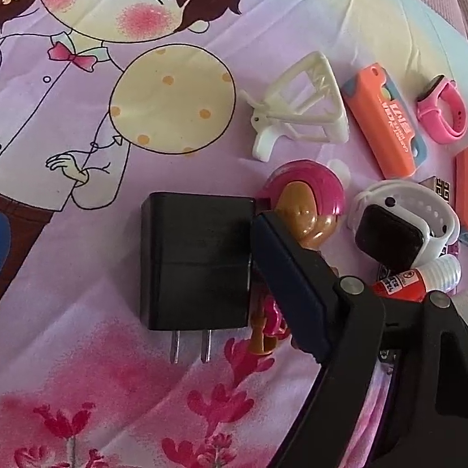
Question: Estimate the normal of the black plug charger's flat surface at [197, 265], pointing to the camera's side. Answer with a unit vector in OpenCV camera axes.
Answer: x=0.34, y=-0.06, z=-0.94

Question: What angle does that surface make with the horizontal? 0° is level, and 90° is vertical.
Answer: 5°.

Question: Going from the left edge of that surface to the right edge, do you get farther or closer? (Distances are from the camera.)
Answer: Farther.

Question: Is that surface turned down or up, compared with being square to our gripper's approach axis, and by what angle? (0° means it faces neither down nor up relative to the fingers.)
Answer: Up by 37°.

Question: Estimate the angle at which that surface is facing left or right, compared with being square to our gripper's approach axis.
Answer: Right by 2°.

